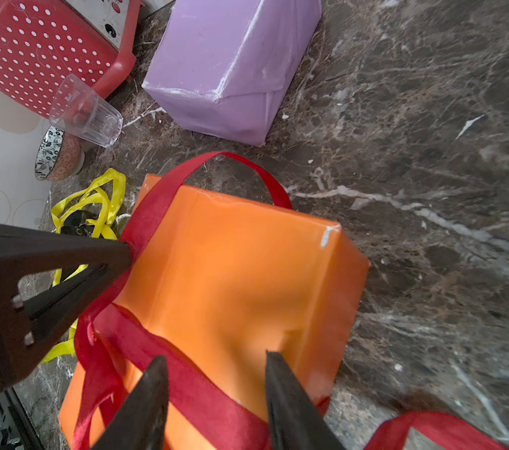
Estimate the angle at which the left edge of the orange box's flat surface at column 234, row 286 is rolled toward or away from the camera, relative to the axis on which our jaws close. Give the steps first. Normal (right, down, forward): (-0.44, -0.23, -0.87)
Line between the fingertips: (0.99, 0.01, 0.15)
Result: Away from the camera by 35°.
